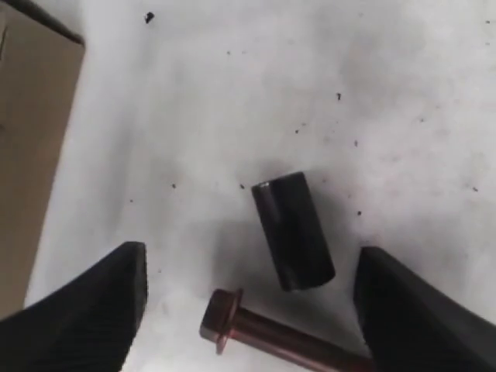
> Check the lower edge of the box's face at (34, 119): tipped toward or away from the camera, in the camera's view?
Away from the camera.
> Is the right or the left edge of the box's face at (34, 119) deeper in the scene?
The right edge.
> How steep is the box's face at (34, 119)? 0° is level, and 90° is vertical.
88°.
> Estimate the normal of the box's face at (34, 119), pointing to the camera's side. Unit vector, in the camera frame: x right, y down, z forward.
(0.95, 0.25, -0.20)
